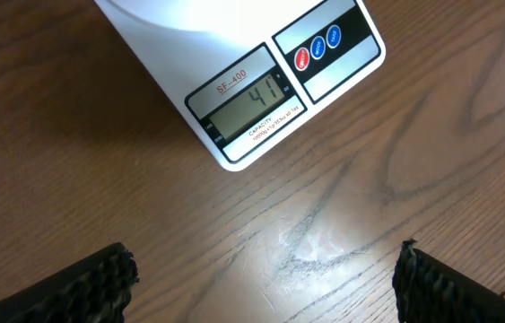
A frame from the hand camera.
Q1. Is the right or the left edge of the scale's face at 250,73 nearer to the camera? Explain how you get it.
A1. Normal (right, down, forward): x=0.18, y=0.14, z=-0.97
Result: left

